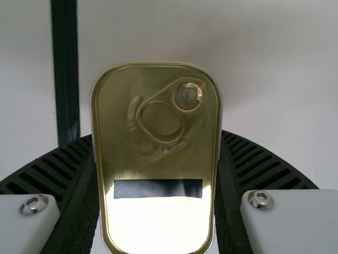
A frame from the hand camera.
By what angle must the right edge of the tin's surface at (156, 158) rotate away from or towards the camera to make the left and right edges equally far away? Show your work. Normal (right, down, forward): (0.00, 0.19, -0.98)
Result: Turn it 4 degrees away from the camera.
